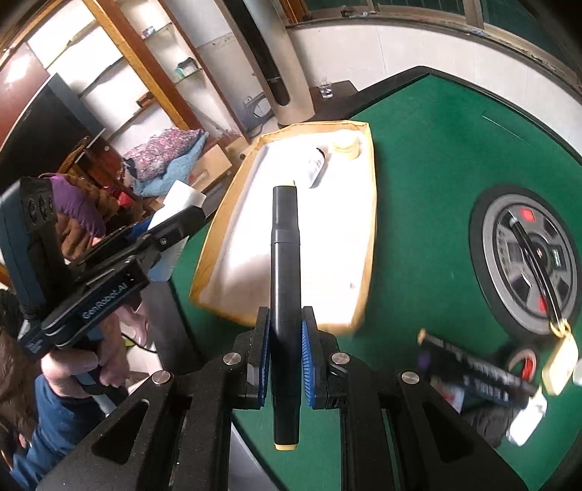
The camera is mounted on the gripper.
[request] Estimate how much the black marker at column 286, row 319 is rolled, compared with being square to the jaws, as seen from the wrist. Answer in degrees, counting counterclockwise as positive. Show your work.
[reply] Ends: upper column 284, row 185; lower column 286, row 450
Axis, lower to upper (right, down, forward): x=-0.02, y=-0.96, z=0.28
Fingers: x=-0.04, y=-0.21, z=0.98
Result: 1
